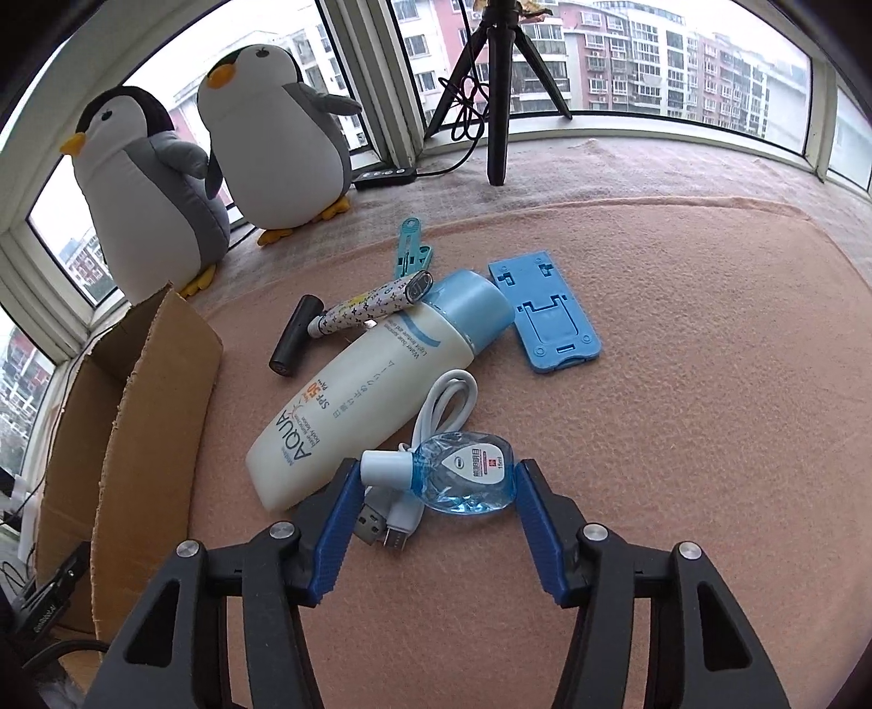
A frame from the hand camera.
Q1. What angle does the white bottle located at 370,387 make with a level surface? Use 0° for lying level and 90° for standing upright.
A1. 4 degrees.

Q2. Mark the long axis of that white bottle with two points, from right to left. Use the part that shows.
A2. 492,282 and 253,495

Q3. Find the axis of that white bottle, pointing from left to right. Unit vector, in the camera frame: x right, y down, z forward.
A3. [0.74, -0.65, 0.20]

